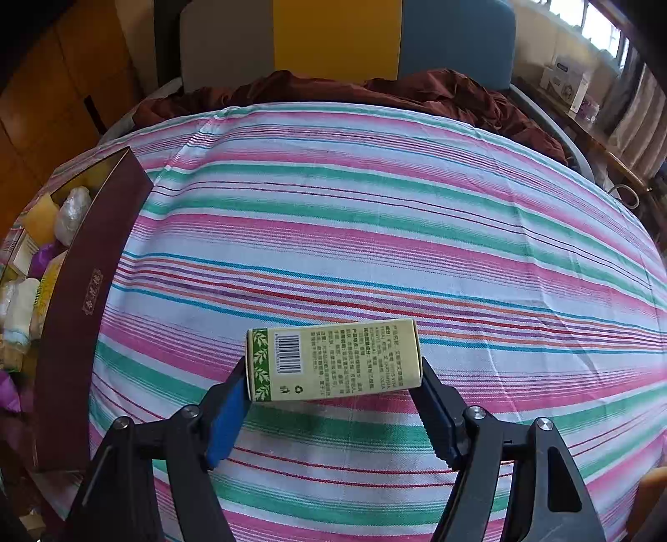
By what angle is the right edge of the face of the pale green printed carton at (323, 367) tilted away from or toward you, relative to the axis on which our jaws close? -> 0°.
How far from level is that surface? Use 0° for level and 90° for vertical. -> 6°.
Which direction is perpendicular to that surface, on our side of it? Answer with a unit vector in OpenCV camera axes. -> x=0.02, y=-0.42, z=-0.91
